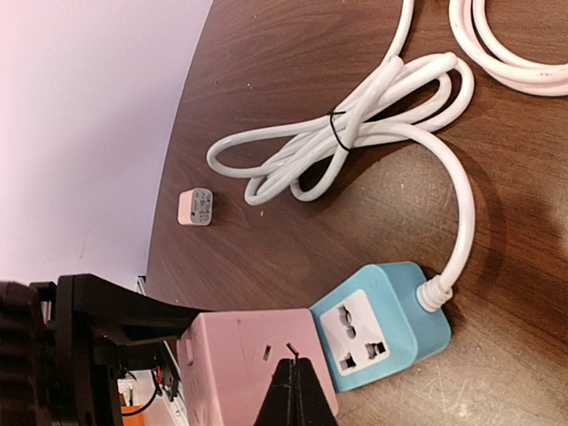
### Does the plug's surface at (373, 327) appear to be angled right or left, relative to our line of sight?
Left

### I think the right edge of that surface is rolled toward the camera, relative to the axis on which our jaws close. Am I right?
Yes

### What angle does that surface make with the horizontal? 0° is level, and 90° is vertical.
2 degrees

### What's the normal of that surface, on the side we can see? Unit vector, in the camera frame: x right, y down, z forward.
[-0.80, -0.10, -0.59]

